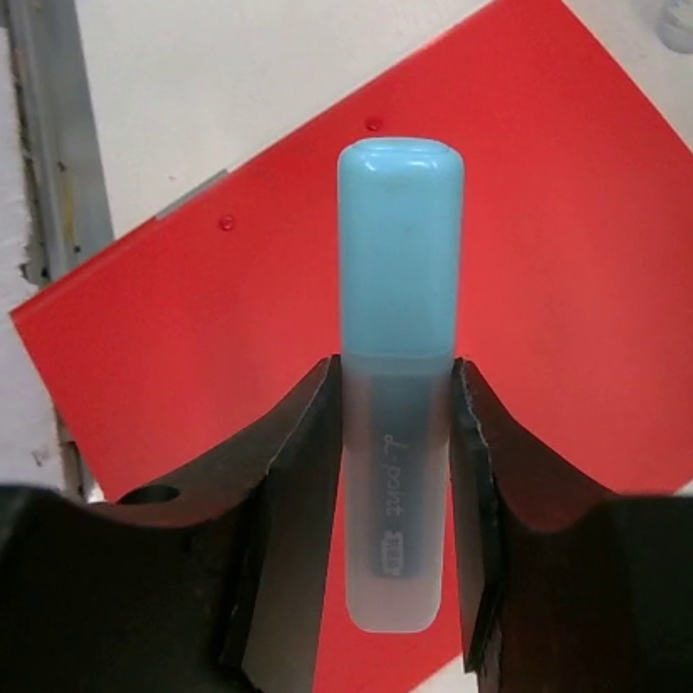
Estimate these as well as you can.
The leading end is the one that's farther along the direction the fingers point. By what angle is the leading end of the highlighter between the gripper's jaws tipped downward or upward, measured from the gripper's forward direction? Upward by 61°
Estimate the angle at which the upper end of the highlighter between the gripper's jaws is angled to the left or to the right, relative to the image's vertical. To the right by 1°
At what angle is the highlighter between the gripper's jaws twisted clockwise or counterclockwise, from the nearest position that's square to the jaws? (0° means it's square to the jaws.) Clockwise by 2°
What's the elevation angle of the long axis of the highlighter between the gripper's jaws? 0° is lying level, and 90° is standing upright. 34°
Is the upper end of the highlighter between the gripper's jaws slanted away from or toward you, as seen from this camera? Toward me
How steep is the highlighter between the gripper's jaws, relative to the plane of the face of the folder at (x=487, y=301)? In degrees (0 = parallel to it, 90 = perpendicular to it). 31°
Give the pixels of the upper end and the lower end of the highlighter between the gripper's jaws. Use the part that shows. (x=402, y=138) and (x=389, y=633)
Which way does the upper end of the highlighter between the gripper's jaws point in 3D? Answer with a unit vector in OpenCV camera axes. x=-0.01, y=-0.90, z=-0.43
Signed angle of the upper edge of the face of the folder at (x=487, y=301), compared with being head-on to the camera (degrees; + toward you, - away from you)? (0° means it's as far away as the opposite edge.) -9
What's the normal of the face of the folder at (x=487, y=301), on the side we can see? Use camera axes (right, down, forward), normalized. x=-0.17, y=-0.10, z=-0.98
